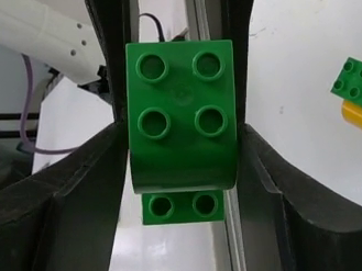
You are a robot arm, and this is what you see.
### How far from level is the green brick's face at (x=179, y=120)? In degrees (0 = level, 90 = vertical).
56°

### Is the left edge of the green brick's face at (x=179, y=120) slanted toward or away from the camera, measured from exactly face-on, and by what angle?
1° away

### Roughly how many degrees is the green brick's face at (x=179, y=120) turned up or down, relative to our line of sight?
3° down

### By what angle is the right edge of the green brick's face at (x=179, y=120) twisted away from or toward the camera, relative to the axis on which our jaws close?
1° away

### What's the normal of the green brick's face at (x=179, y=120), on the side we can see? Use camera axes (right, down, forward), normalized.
[-0.02, 0.09, -1.00]

